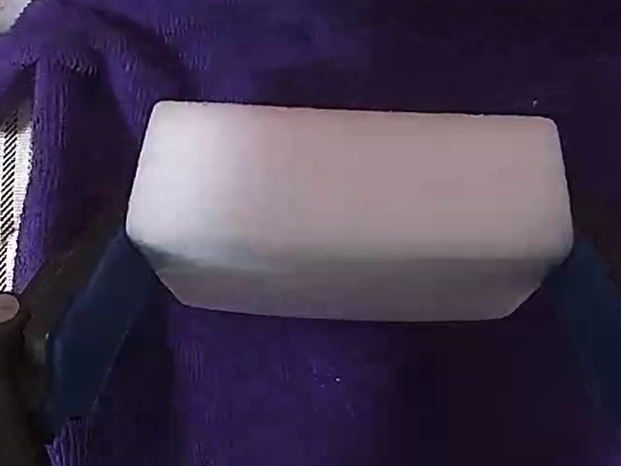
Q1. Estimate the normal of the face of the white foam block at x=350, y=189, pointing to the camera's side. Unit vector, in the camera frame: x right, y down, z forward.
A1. (0.00, -0.25, -0.97)

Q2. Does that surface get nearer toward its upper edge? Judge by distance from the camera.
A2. No.

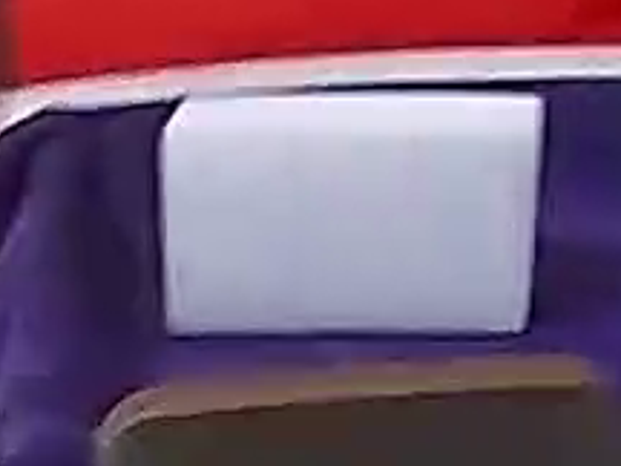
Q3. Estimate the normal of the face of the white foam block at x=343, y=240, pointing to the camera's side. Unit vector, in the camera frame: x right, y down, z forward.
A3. (-0.09, 0.33, -0.94)

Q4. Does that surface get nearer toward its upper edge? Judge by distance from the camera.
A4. Yes.

